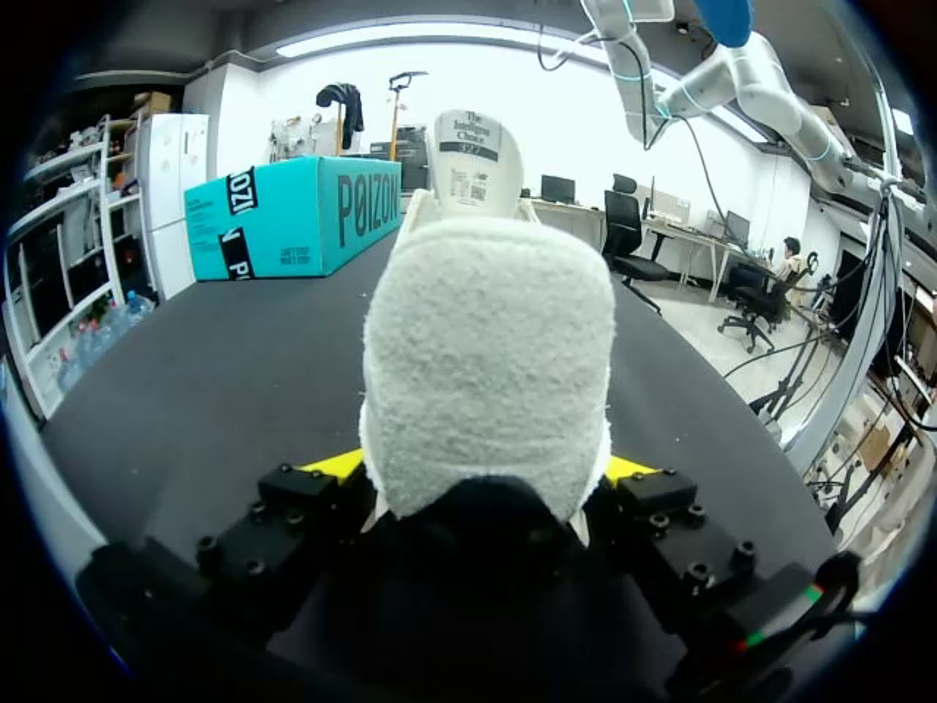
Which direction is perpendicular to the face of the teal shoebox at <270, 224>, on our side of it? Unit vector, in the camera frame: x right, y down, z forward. x=-0.01, y=0.54, z=-0.84
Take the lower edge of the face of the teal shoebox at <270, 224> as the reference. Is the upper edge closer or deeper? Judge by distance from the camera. Closer
